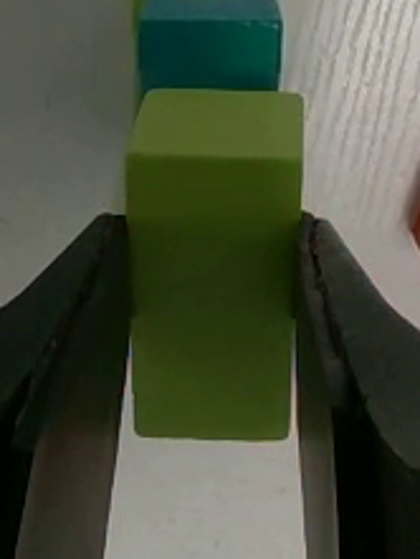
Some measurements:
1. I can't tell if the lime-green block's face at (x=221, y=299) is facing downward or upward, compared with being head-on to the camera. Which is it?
Down.
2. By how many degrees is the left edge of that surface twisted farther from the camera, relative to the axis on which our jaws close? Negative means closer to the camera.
-1
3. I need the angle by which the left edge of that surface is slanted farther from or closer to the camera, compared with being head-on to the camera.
1° farther.
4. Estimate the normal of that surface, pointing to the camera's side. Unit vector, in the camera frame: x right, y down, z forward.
x=-0.03, y=0.51, z=-0.86
